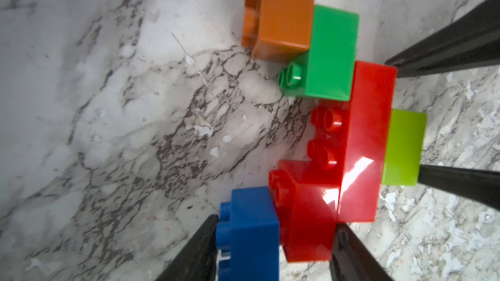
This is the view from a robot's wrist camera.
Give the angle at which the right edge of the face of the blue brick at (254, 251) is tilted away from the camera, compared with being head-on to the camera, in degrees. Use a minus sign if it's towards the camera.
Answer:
6
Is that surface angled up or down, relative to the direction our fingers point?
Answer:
up
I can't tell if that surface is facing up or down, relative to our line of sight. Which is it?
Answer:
down
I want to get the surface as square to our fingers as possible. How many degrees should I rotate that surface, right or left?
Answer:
turn it left by 11°
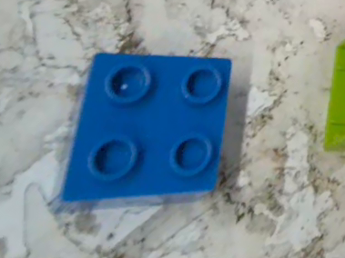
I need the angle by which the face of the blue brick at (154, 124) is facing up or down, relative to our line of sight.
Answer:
up by 10°
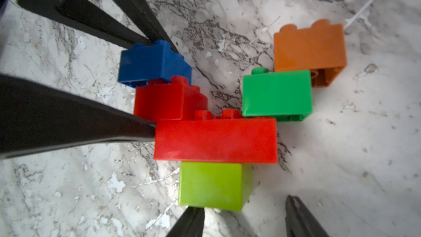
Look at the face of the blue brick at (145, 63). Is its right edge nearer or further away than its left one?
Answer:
nearer
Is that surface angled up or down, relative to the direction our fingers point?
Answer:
up
